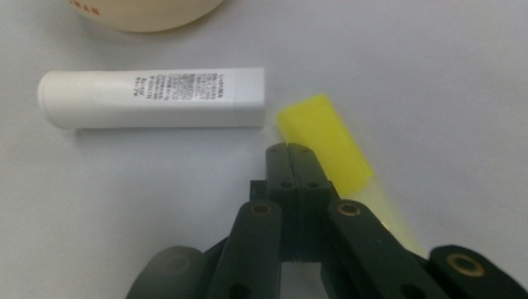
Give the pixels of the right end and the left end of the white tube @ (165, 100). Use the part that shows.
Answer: (264, 102) and (38, 97)
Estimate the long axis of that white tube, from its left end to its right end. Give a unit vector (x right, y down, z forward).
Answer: [1.00, 0.02, 0.03]
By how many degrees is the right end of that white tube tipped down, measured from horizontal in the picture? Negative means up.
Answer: 1
